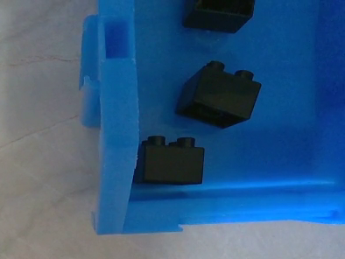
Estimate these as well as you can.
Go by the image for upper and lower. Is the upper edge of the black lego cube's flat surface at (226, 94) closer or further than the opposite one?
Further.

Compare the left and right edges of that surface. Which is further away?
Right.

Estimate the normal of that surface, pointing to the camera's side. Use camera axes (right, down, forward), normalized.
(0.29, -0.14, -0.95)

